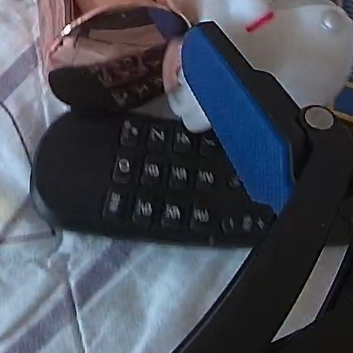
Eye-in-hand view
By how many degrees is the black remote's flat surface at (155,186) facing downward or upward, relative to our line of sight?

up by 14 deg

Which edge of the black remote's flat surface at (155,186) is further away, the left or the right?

right

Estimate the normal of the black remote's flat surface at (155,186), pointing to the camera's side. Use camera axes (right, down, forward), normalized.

(0.29, -0.25, -0.92)

